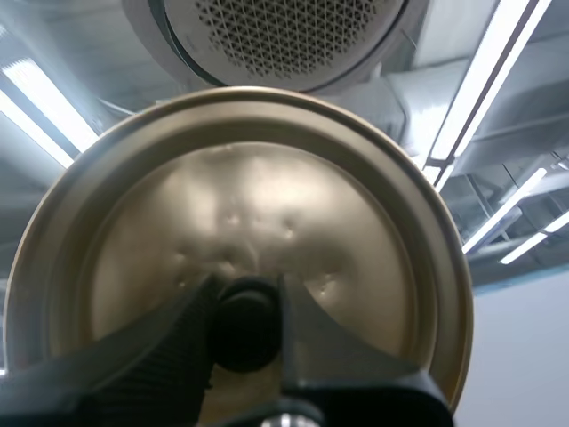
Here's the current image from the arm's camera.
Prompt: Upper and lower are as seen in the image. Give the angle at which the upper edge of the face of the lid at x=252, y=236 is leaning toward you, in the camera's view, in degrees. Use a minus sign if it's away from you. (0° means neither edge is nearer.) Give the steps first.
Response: Normal (right, down, forward): [0.03, -0.06, -1.00]
Result: 0

